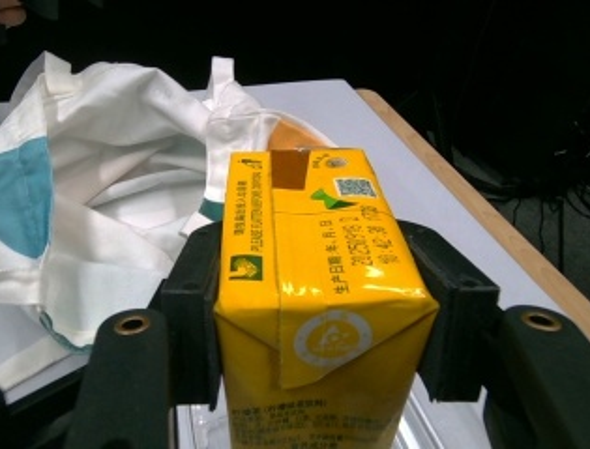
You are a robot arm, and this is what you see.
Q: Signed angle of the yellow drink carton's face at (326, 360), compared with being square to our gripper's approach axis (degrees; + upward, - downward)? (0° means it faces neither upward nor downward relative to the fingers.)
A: -13
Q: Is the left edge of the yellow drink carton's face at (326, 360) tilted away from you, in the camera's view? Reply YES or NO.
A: NO
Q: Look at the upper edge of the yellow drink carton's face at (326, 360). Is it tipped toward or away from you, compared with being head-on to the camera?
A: toward
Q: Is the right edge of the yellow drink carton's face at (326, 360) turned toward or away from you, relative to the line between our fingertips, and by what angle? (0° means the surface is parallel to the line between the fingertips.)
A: away by 3 degrees
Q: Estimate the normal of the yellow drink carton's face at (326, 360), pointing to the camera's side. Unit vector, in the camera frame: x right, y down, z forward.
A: [0.10, 0.52, -0.85]
